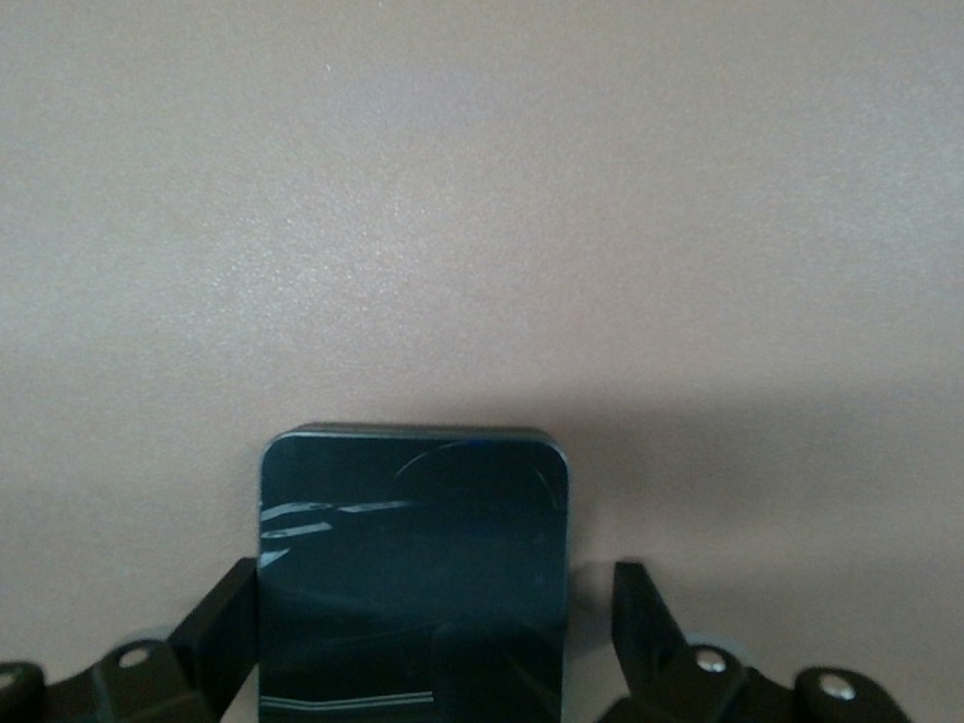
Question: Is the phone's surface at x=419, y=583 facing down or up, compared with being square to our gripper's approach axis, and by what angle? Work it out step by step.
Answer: Normal (right, down, forward): [0.01, -0.03, -1.00]
Fingers: [0.00, -0.11, 0.99]
Result: Up by 8°

